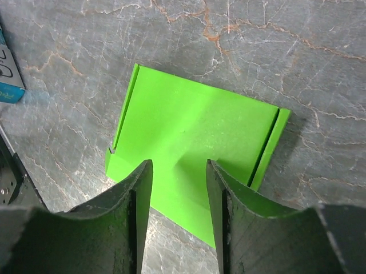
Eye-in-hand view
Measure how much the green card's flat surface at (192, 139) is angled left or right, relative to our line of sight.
27 degrees left.
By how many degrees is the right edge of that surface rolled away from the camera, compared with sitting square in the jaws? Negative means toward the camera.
-31
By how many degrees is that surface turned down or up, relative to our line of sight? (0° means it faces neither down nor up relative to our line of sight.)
1 degree down.
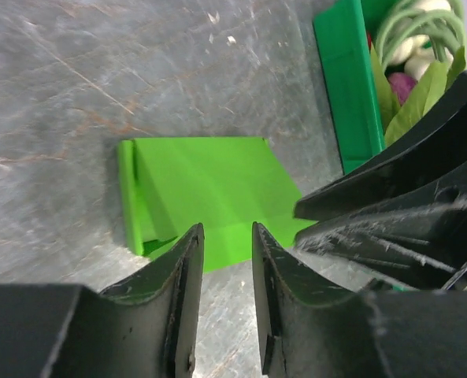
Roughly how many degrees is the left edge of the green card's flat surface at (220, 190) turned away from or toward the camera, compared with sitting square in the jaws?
24 degrees toward.
